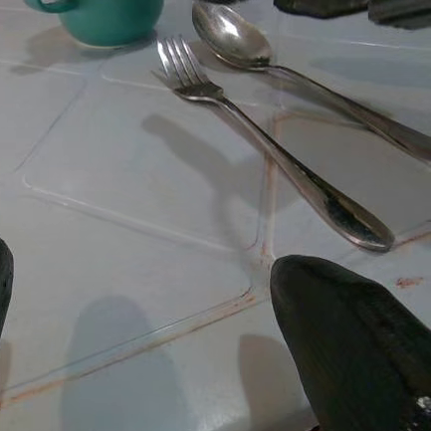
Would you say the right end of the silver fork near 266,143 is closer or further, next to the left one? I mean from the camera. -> closer
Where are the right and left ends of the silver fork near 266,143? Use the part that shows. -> 386,250 and 155,45
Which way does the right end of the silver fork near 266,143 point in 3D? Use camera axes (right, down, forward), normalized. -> (0.50, 0.65, -0.57)
